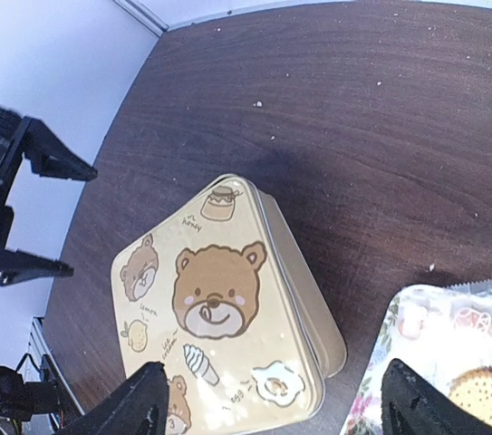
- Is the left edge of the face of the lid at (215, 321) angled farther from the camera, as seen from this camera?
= yes
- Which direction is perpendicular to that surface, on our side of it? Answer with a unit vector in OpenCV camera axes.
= (-0.55, -0.27, -0.79)
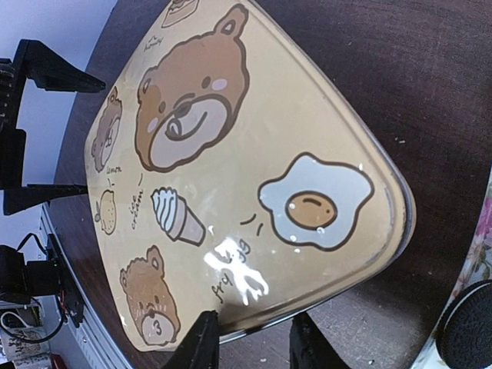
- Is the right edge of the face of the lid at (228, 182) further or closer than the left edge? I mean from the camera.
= closer
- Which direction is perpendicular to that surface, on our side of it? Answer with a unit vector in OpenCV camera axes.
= (-0.61, -0.06, -0.79)
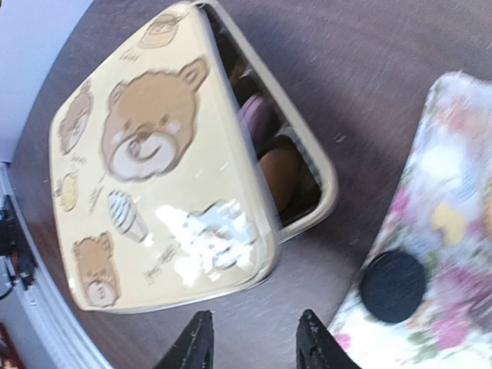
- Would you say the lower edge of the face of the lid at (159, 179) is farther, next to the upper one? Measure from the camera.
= no
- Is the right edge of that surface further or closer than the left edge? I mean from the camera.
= closer
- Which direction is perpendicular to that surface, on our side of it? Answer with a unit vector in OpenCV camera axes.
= (-0.39, -0.10, -0.92)
